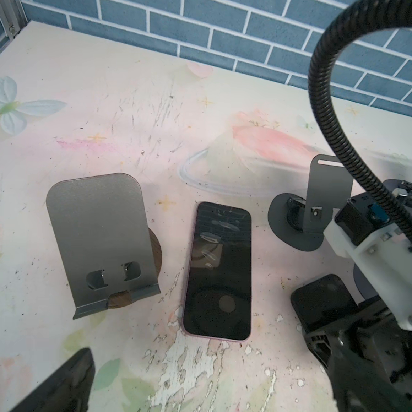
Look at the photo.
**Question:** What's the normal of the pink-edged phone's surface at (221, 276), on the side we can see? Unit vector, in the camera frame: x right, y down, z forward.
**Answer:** [0.18, -0.54, -0.82]

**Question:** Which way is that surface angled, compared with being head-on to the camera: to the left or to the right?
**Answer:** Right.

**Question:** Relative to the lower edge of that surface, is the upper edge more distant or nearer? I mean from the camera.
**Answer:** More distant.

